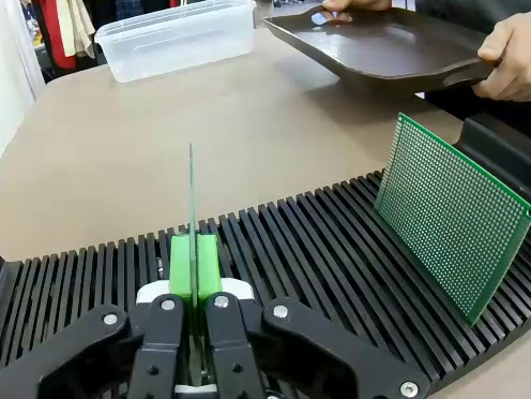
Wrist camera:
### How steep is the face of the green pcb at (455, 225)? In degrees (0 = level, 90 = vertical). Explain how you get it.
Normal (right, down, forward): [-0.94, 0.06, -0.34]
Up: [-0.08, -0.81, -0.58]
Result: 77°

